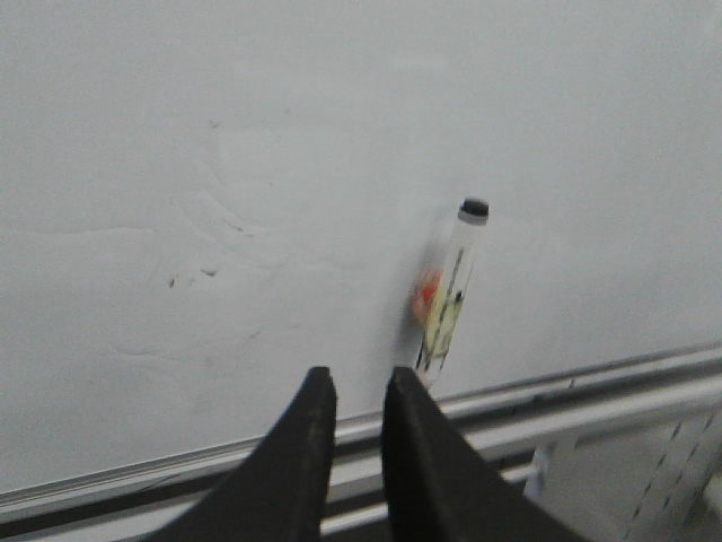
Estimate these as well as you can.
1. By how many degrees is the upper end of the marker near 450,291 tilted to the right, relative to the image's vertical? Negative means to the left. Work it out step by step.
Ends: upper 477,199; lower 423,385
Result: 16
